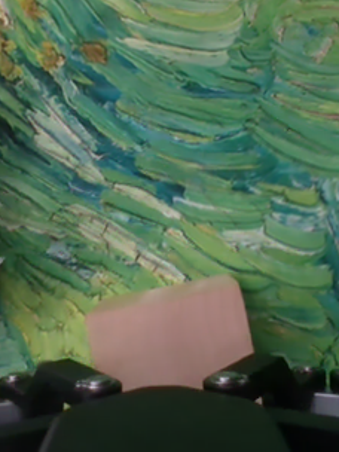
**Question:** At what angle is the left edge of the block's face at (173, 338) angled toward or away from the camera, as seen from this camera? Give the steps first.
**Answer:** Normal (right, down, forward): (-0.02, -0.07, -1.00)
Result: Away from the camera by 1 deg.

